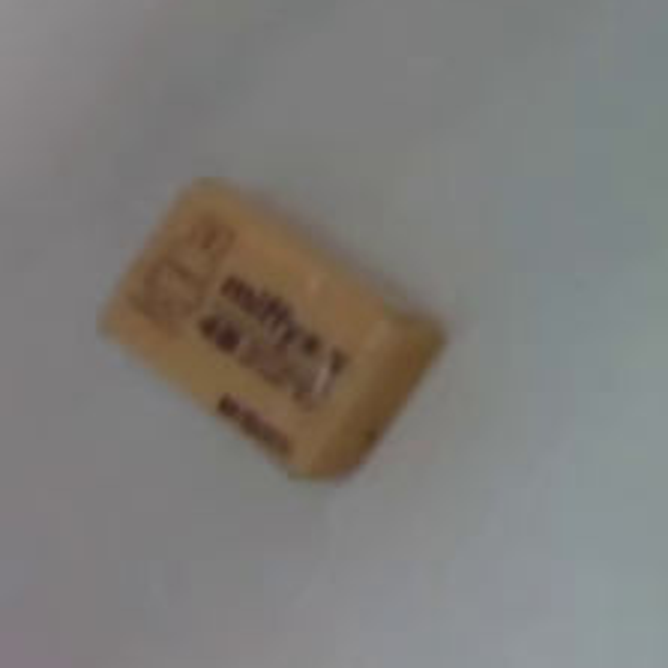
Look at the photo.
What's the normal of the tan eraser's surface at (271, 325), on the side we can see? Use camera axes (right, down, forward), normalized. (-0.46, -0.11, -0.88)
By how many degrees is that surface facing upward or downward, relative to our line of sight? Up by 8°.
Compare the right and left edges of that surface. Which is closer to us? Right.
